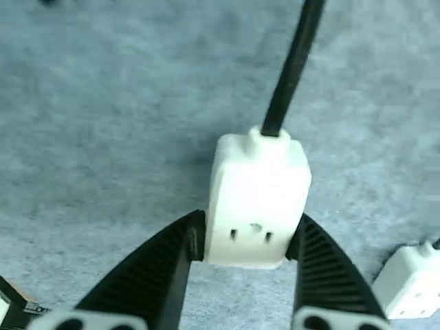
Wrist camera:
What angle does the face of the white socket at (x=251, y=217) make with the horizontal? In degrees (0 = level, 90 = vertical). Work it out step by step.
Normal (right, down, forward): x=-0.04, y=0.61, z=-0.79
Up: x=-0.02, y=0.67, z=-0.74
Result: 5 degrees
